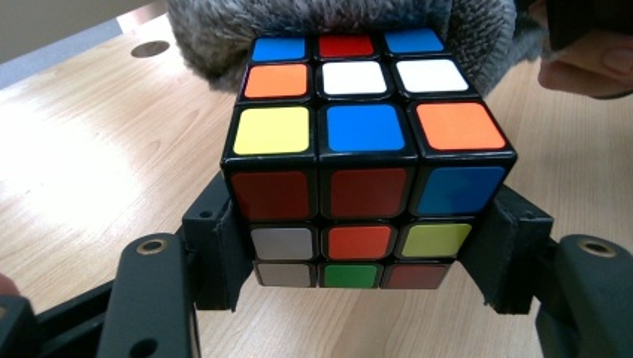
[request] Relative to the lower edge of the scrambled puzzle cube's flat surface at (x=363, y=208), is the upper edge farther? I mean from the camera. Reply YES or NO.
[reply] NO
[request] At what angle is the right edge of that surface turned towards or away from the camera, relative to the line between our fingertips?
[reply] towards the camera by 2 degrees
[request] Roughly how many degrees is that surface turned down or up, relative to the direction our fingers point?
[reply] down by 26 degrees
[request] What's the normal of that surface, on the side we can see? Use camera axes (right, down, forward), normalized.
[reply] (-0.03, 0.69, -0.72)
